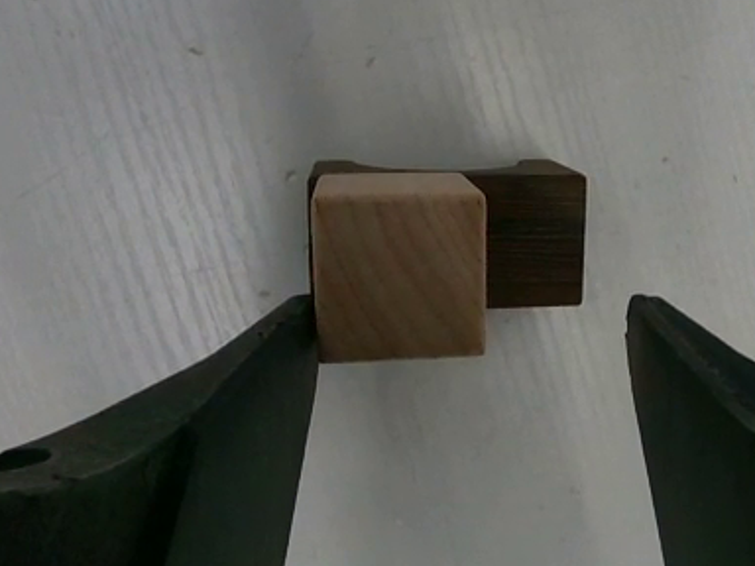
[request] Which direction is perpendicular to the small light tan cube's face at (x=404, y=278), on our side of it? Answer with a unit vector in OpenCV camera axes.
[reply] x=0.01, y=0.31, z=-0.95
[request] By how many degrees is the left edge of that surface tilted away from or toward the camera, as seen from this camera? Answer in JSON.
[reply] {"direction": "toward", "degrees": 2}
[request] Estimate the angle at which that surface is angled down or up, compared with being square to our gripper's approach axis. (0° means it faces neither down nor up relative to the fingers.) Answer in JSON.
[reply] {"direction": "up", "degrees": 38}
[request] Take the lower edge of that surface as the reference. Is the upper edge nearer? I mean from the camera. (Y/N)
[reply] Y
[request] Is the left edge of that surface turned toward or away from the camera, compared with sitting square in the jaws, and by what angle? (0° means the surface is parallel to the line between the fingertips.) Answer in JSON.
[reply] {"direction": "toward", "degrees": 8}
